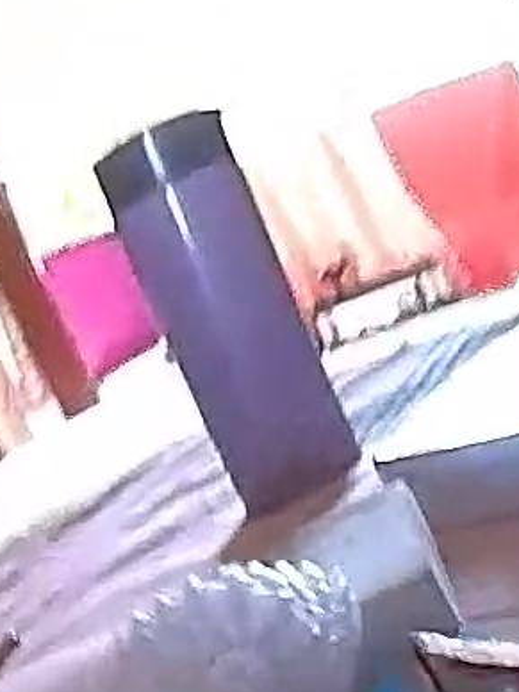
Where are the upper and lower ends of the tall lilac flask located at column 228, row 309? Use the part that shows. column 157, row 124 and column 307, row 496
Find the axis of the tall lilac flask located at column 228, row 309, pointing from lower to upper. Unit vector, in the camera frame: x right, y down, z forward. x=-0.41, y=-0.91, z=-0.07
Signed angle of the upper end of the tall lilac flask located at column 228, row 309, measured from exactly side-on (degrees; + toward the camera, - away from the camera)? 1
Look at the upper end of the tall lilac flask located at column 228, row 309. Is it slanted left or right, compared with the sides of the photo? left
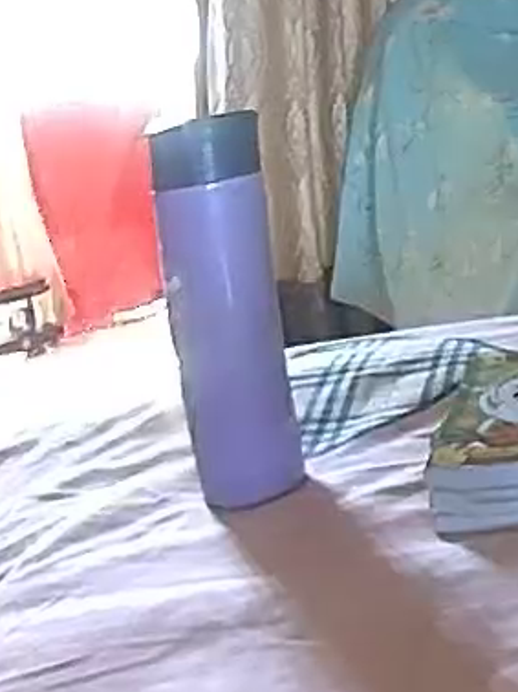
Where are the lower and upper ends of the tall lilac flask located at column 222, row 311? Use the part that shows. column 258, row 507 and column 202, row 114
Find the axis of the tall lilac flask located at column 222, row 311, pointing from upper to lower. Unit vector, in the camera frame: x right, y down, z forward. x=0.18, y=0.97, z=0.15
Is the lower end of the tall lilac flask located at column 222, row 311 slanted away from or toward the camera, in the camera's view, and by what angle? 7° away
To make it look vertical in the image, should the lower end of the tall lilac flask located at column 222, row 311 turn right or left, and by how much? turn it 8° left
